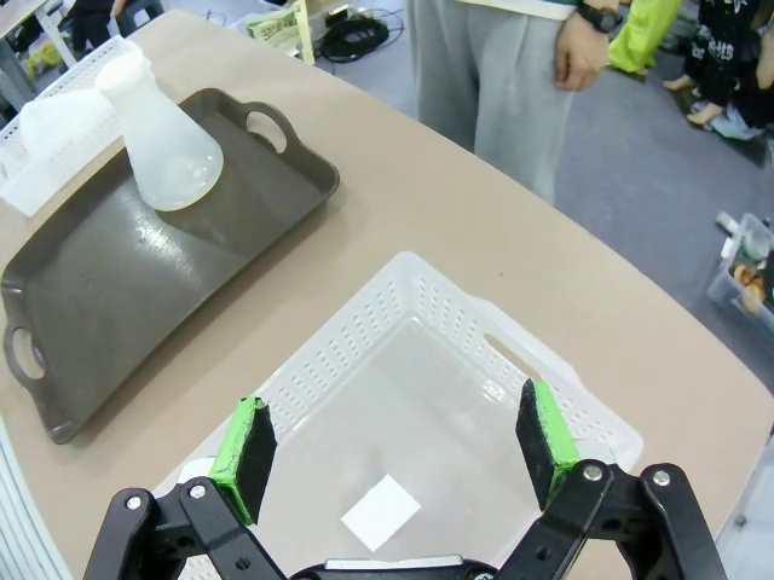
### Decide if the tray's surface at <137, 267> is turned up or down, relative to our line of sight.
up

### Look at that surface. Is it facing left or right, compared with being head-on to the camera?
left

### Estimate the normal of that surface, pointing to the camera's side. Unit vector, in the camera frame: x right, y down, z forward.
(-0.08, -0.44, -0.90)

